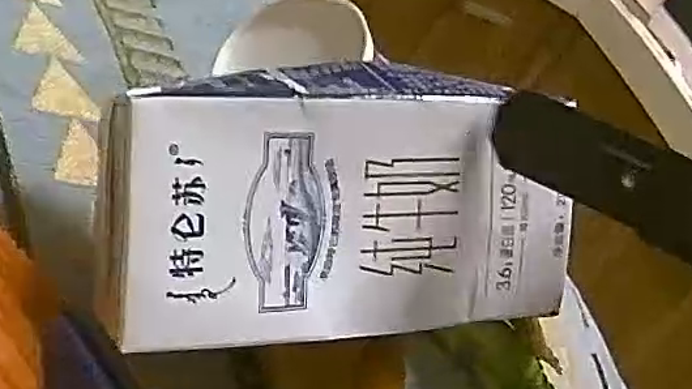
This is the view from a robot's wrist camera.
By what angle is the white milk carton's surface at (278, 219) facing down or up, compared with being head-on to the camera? Down by 7°
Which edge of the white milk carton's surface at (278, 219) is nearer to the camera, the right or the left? The left edge
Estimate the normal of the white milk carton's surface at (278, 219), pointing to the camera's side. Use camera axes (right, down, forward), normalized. x=0.50, y=0.07, z=-0.86
